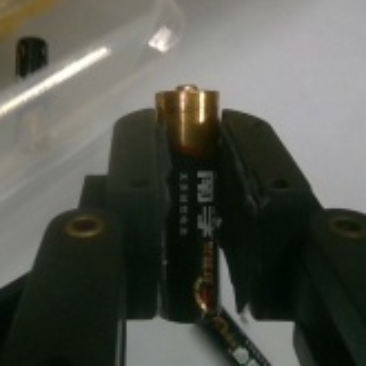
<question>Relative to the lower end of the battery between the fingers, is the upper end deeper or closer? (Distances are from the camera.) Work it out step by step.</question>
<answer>Ends: upper (190, 85); lower (193, 321)
Axis, lower to upper (right, down, forward): x=-0.01, y=-0.99, z=-0.10
Result: closer</answer>
